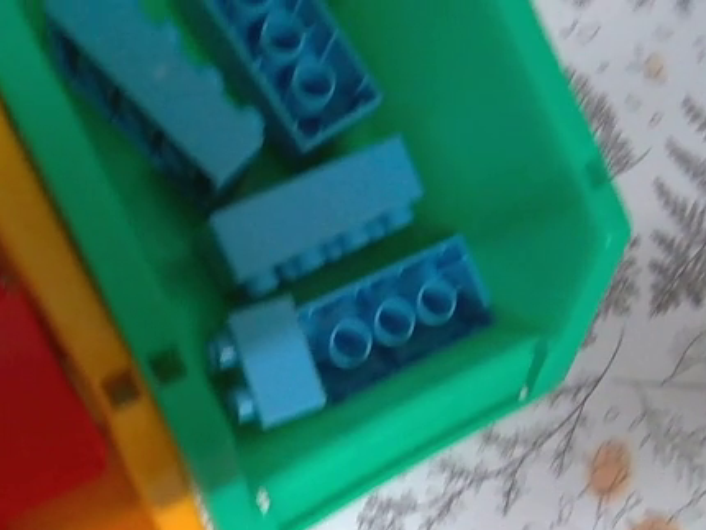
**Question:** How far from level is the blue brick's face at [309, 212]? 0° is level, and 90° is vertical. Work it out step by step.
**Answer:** Normal (right, down, forward): [0.34, -0.20, -0.92]
Up: [0.34, -0.20, -0.92]
Result: 0 deg

